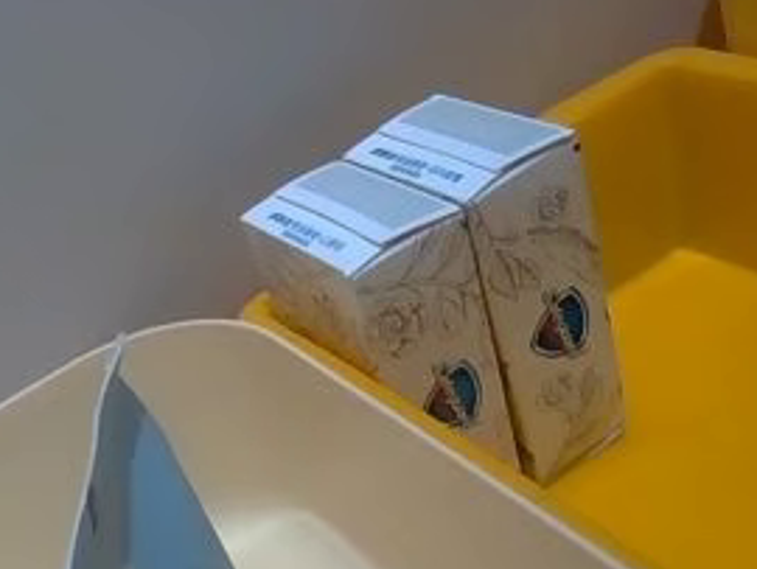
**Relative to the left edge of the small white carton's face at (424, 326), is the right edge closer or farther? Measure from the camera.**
Farther.

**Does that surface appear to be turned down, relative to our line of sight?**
Yes.

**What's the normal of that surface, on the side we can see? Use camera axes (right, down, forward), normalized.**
[0.50, 0.29, -0.81]

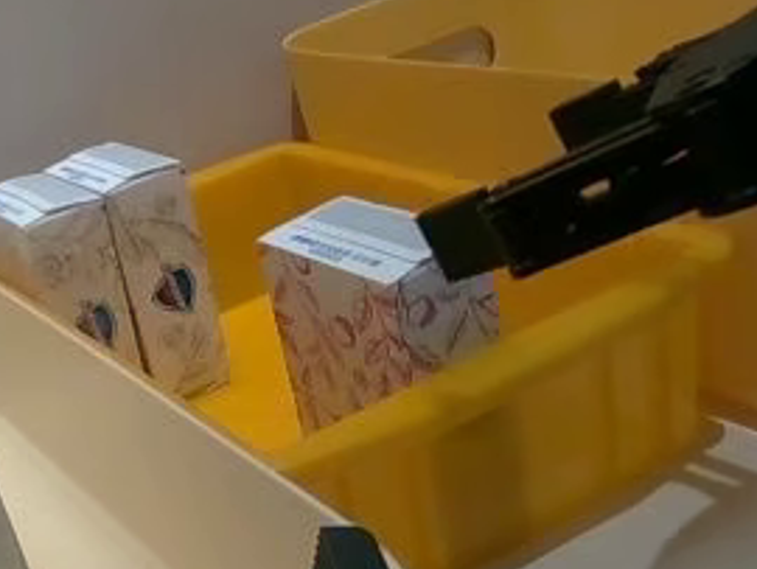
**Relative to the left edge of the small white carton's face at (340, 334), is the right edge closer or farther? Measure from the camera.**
Closer.

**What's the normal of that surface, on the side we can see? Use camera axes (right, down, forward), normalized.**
[-0.73, 0.43, -0.54]

